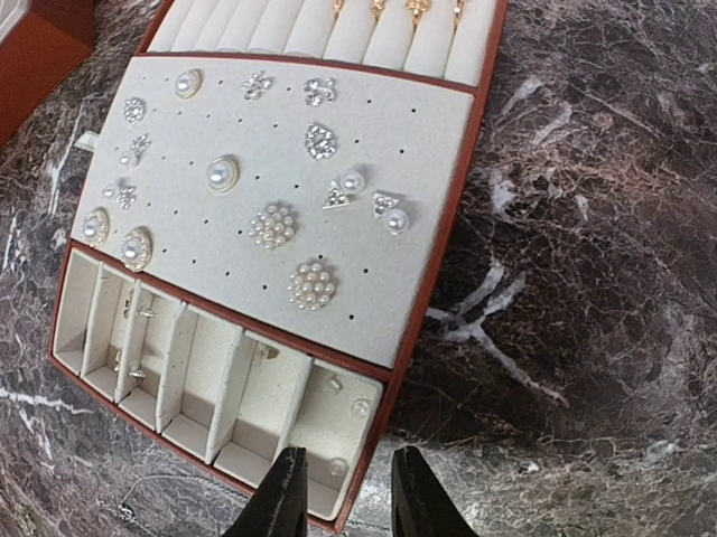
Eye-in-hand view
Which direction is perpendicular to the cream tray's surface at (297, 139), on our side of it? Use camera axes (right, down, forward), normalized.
(-0.20, -0.05, -0.98)
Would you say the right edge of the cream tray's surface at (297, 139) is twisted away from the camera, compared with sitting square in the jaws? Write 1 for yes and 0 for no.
0
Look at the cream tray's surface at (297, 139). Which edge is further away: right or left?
left
